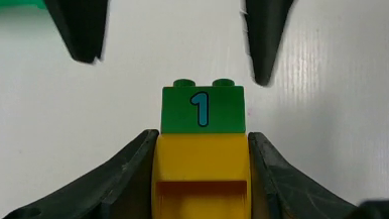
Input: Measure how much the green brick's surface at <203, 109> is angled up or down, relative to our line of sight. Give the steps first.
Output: Normal (right, down, forward): [-0.12, -0.48, -0.87]
Result: 29° up
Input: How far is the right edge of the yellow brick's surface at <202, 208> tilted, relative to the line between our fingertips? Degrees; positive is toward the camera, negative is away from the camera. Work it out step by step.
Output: Normal (right, down, forward): [-0.03, 0.09, -1.00]
Line between the fingertips: [1.00, -0.01, -0.06]
Result: -2
